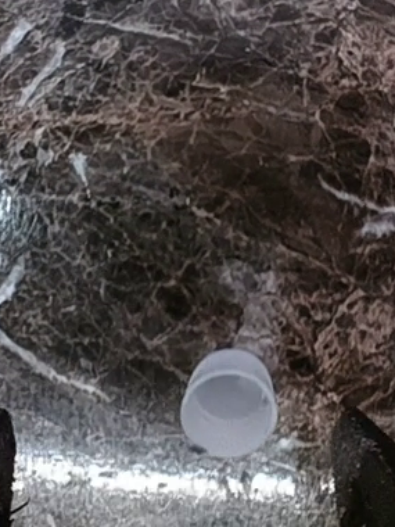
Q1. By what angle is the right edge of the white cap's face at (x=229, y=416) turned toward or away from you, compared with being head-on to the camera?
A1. Toward by 4°

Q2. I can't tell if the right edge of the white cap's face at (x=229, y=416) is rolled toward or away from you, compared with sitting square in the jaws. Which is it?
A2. Toward

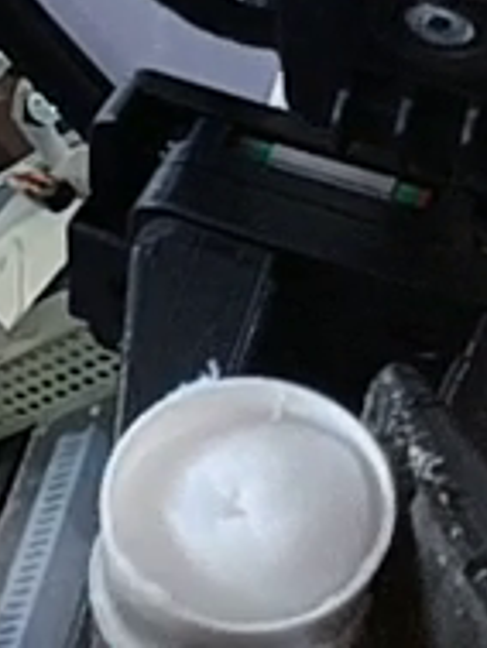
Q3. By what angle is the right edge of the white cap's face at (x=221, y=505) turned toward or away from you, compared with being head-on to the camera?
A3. Away by 5°

